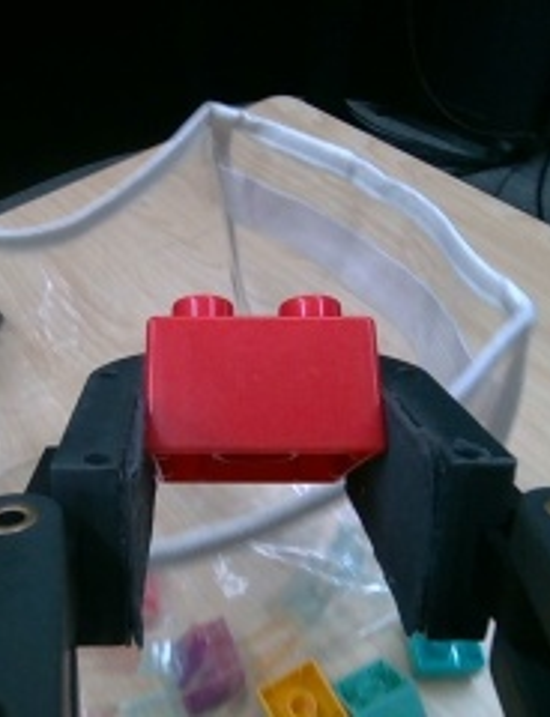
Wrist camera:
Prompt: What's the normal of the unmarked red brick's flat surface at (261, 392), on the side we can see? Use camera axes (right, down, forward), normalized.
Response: (0.11, -0.31, -0.95)

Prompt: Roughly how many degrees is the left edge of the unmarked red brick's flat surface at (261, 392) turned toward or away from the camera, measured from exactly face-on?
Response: 5° toward the camera

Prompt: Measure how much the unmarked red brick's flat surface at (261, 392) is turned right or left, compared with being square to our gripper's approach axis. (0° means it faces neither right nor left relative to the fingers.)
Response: 1° left

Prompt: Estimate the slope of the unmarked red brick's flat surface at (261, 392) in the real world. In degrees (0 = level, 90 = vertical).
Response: 25°

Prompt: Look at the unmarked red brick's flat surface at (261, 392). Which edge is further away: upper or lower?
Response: the upper edge

